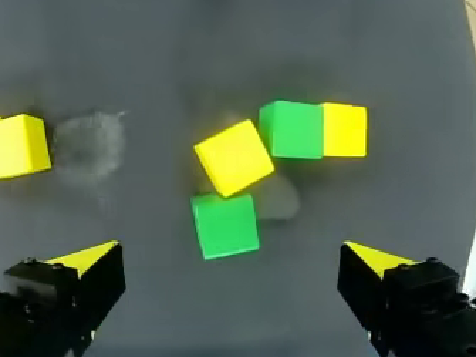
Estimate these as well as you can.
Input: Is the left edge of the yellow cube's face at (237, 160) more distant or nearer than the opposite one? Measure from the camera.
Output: Nearer.
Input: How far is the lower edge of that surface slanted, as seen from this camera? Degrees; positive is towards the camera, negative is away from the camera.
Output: -2
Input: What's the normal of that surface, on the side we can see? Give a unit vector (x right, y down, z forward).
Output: (0.16, 0.10, -0.98)
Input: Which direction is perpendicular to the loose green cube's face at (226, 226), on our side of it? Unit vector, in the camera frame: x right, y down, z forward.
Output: (0.14, 0.09, -0.99)
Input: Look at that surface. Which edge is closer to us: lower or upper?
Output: Upper.
